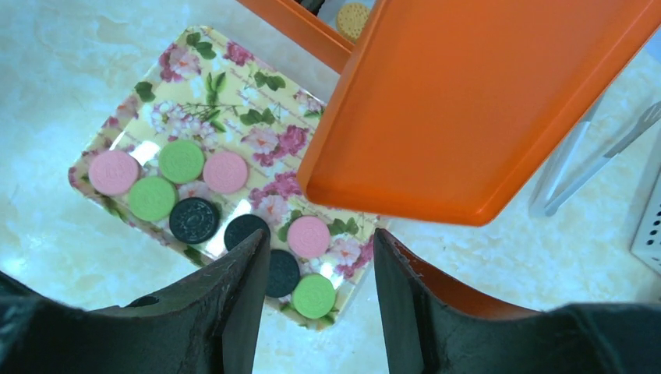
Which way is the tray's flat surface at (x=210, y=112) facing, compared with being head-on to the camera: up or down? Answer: Up
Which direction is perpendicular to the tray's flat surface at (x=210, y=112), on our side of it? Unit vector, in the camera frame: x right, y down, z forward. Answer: (0.22, -0.17, -0.96)
